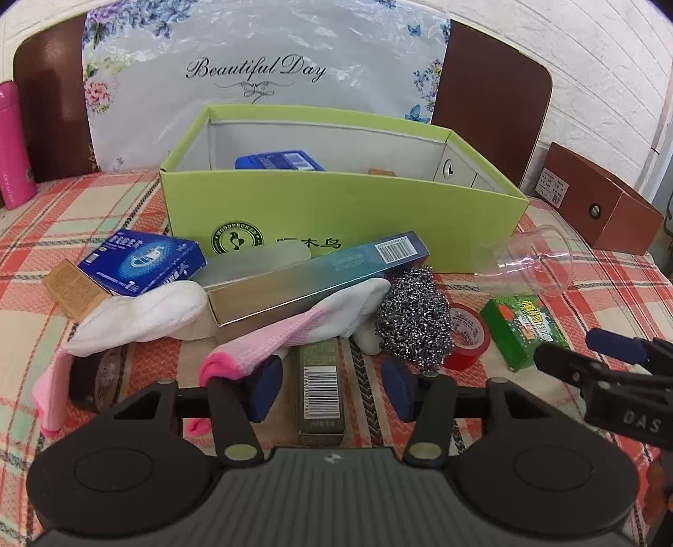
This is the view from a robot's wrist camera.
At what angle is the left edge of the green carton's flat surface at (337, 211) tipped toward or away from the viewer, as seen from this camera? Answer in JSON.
{"direction": "toward", "degrees": 11}
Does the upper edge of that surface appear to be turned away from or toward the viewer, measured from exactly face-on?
toward
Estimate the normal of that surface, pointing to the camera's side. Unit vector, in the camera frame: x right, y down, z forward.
x=0.16, y=0.72, z=-0.68
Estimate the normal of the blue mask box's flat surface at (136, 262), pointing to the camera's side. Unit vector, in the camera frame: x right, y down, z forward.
x=-0.09, y=-0.75, z=-0.65
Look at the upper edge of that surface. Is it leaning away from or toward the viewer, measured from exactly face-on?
away
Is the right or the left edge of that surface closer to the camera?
right
